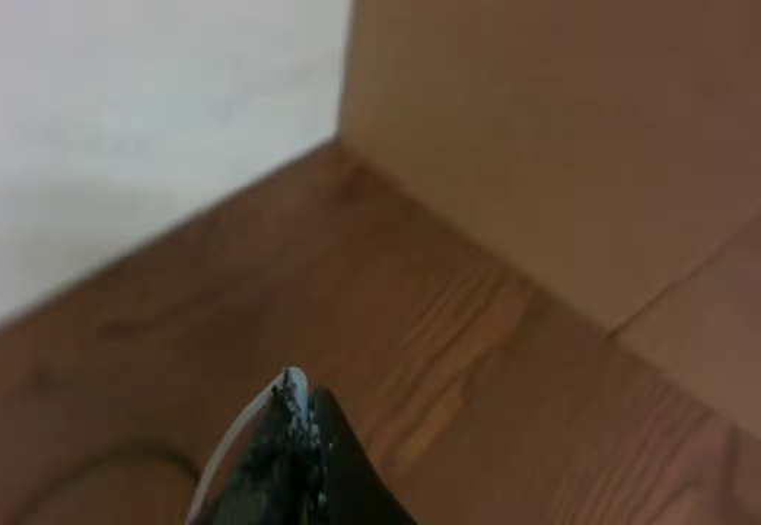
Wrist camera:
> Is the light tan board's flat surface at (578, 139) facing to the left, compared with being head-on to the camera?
yes
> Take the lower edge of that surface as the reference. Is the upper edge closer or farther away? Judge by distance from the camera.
closer
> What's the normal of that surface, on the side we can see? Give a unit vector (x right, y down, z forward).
(-0.63, 0.50, -0.60)
